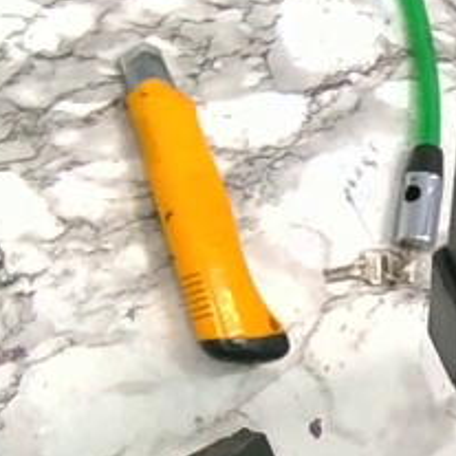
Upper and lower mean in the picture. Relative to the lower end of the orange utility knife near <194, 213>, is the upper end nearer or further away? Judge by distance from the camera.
Further away.
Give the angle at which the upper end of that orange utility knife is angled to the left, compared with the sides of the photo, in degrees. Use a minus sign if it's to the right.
18
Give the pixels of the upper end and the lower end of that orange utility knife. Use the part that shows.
<140, 45> and <245, 368>
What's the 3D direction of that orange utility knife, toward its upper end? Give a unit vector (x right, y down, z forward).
x=-0.27, y=-0.95, z=0.13
